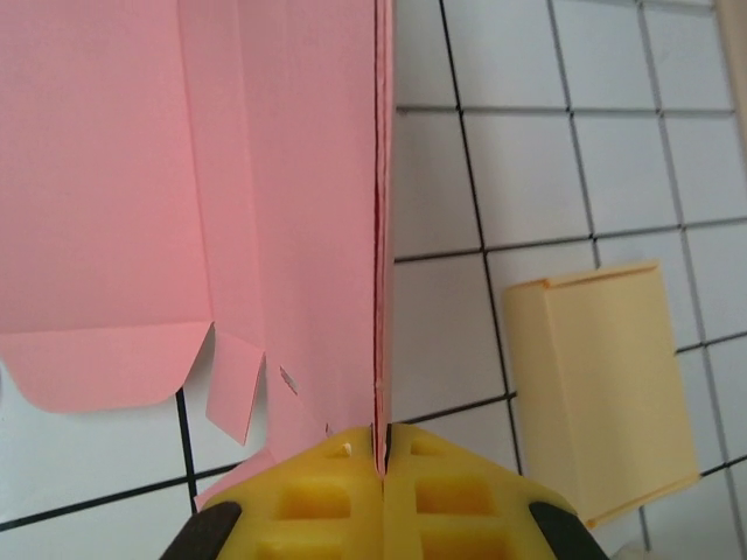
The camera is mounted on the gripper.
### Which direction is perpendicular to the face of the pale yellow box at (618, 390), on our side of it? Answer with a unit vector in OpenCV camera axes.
x=0.34, y=-0.13, z=-0.93

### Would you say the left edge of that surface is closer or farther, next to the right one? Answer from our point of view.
Closer.

